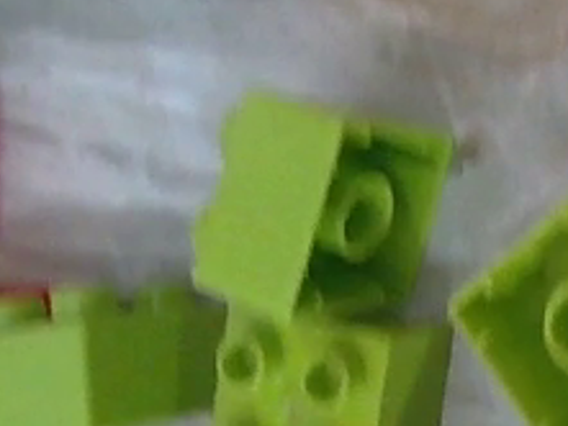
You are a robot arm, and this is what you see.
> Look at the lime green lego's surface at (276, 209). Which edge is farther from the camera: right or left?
the left edge
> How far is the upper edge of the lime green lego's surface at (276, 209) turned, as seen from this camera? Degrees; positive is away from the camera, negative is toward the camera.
1
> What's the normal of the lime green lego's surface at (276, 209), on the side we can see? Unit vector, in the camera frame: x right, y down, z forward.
(-0.63, -0.01, -0.78)
